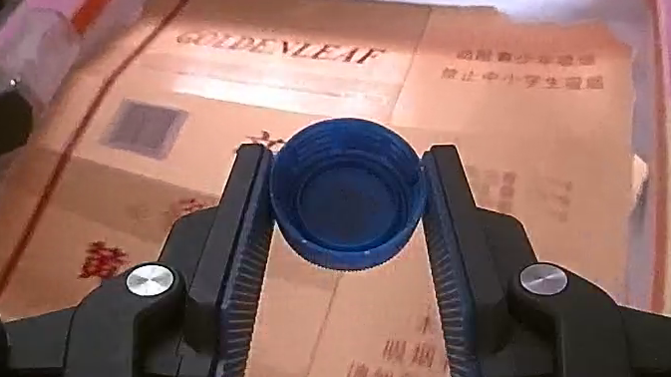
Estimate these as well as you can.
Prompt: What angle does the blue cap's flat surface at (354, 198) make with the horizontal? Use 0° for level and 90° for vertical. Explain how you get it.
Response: Normal (right, down, forward): x=-0.21, y=0.03, z=-0.98
Up: x=-0.18, y=-0.54, z=-0.82
Result: 34 degrees

